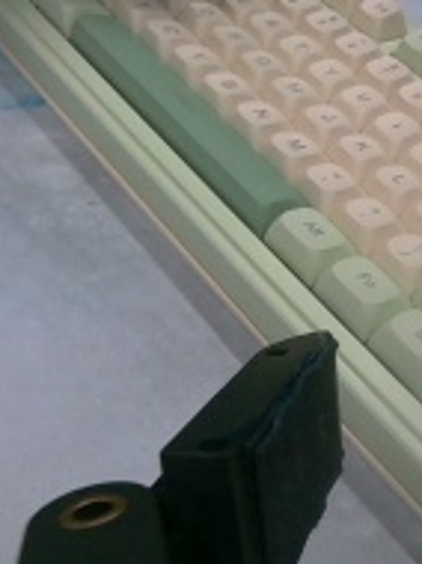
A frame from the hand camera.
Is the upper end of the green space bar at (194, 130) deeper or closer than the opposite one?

deeper

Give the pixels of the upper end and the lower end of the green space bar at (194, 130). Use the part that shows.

(82, 18) and (286, 223)

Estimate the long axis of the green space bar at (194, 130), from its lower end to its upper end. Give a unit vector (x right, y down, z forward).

(-0.48, -0.60, 0.64)

